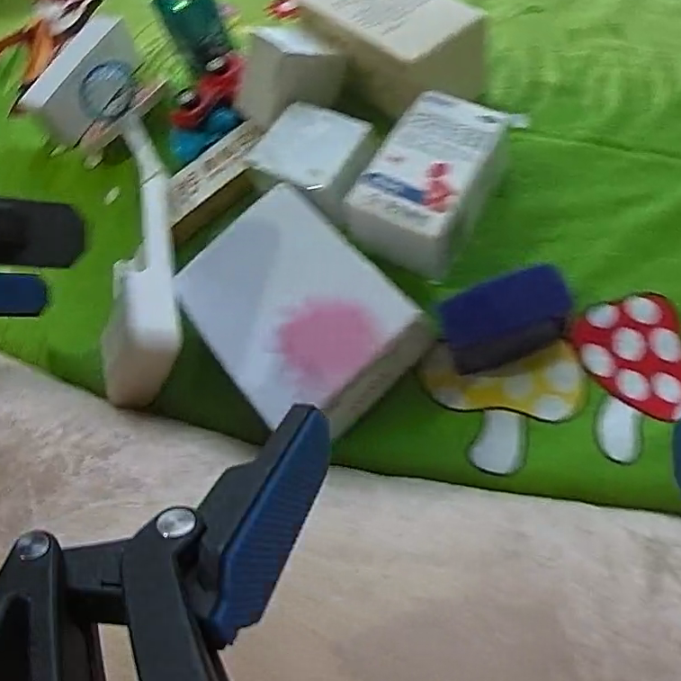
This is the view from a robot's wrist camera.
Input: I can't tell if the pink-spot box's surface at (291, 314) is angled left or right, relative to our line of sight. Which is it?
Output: Left.
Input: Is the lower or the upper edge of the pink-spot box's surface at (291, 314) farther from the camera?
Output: The upper edge.
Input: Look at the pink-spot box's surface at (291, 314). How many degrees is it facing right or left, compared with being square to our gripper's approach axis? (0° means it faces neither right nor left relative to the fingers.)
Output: 1° left.
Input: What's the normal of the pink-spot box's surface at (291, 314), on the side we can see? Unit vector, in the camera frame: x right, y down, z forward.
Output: x=-0.27, y=-0.36, z=-0.90
